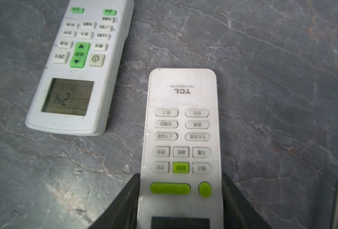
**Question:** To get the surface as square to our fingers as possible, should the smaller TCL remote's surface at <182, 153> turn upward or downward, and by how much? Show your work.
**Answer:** Normal (right, down, forward): (-0.09, -0.24, -0.97)
Fingers: (0.07, -0.48, 0.87)
Result: turn it 43° down

